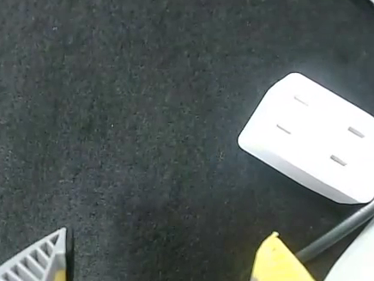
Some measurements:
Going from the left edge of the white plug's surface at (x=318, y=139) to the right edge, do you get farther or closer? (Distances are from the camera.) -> farther
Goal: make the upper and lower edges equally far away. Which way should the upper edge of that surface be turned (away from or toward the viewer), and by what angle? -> turn it 8° toward the viewer
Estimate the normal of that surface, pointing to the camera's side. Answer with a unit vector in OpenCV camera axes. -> [0.15, -0.13, -0.98]
